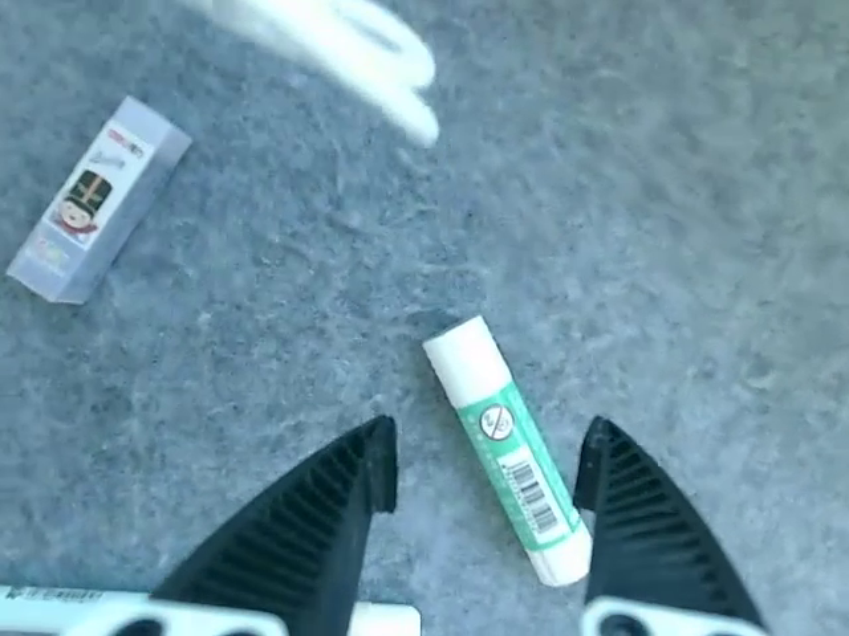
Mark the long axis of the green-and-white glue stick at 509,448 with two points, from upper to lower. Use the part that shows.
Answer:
453,327 and 573,583
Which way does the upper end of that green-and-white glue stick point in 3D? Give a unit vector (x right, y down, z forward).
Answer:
(-0.42, -0.91, 0.00)
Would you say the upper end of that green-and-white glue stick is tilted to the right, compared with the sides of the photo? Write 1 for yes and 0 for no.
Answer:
0
